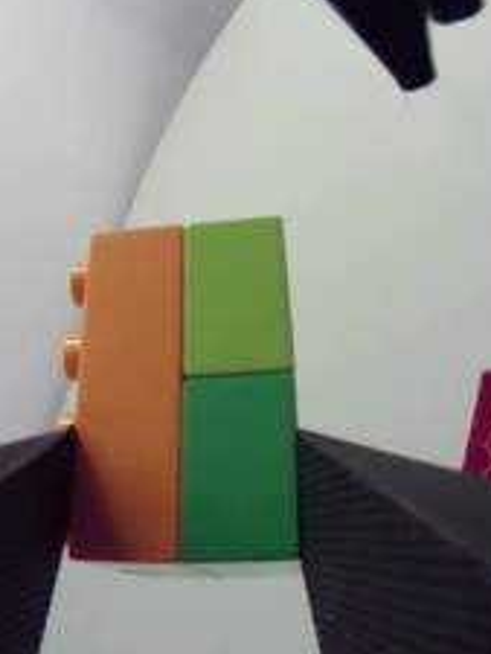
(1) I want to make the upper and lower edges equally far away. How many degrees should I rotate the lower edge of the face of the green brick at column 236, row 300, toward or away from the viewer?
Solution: Turn it 21° away from the viewer.
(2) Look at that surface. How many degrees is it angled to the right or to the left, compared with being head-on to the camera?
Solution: 5° to the left.
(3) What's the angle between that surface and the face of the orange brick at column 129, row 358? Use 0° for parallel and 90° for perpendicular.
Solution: 0°.
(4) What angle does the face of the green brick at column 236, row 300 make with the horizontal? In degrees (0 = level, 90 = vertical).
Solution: 50°.
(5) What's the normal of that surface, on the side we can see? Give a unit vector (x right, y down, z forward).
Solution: [-0.07, -0.33, -0.94]
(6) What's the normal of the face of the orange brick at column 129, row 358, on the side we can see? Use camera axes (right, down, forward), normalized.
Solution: [-0.07, -0.33, -0.94]
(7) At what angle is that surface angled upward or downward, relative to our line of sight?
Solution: 17° upward.
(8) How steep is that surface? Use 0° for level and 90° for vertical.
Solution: 50°.
